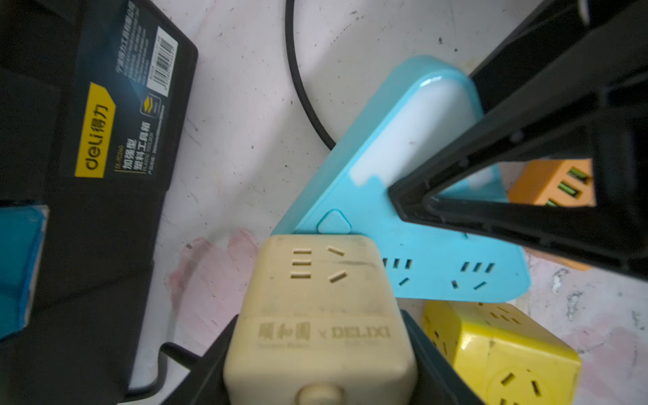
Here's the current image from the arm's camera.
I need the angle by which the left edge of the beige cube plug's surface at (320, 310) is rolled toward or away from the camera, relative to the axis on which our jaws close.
toward the camera by 1°
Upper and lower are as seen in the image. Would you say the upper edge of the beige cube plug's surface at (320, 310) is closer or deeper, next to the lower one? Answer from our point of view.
deeper
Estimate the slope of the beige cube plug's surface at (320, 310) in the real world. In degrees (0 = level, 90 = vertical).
63°
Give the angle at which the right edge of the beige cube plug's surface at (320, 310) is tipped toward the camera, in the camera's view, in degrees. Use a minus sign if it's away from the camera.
-2
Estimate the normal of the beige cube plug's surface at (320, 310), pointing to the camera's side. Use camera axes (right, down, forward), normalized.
(0.03, -0.87, -0.49)
